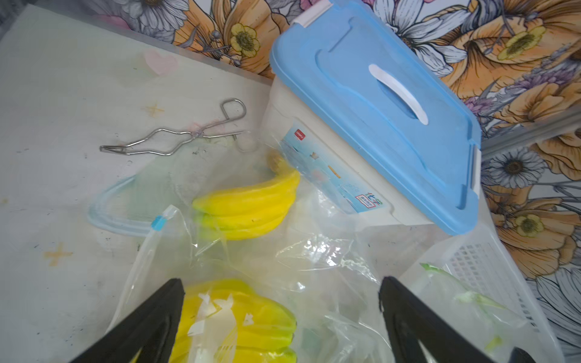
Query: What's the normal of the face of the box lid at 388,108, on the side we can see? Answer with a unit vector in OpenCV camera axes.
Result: [0.40, -0.32, -0.86]
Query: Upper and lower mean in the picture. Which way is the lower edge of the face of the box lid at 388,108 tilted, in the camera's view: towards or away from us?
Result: towards us
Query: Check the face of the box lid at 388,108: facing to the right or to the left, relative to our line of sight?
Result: to the right
